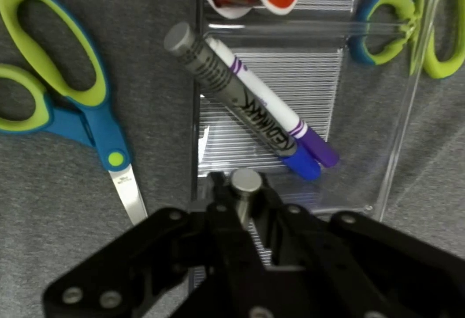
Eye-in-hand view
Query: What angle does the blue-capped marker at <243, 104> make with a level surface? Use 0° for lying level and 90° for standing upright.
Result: 24°.
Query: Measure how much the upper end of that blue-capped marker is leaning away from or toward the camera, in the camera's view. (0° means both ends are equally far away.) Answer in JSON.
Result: {"direction": "toward", "degrees": 52}
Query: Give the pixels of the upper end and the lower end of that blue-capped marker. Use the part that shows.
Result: <170, 29> and <316, 178>
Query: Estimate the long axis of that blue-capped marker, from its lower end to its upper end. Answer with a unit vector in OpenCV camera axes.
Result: (-0.50, -0.38, -0.78)
